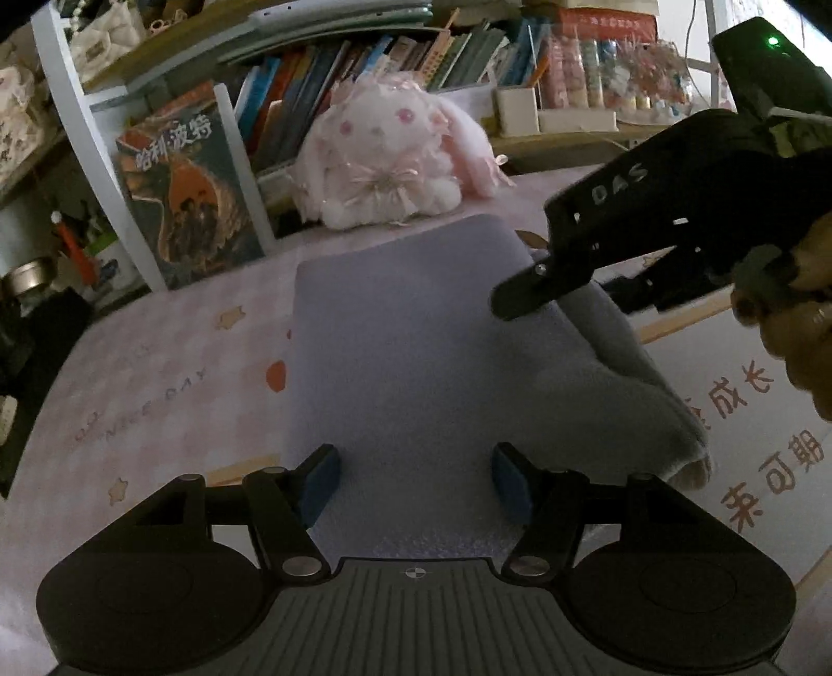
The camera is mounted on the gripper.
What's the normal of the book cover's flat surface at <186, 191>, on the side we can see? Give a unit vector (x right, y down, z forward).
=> [-0.04, 0.50, -0.86]
